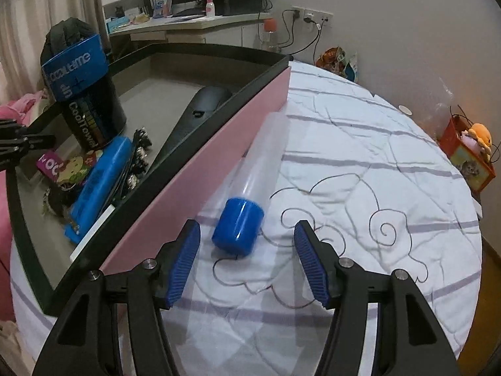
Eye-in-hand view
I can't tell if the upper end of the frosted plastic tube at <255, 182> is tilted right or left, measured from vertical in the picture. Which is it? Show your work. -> Ends: upper <280, 112>; lower <229, 253>
Result: right
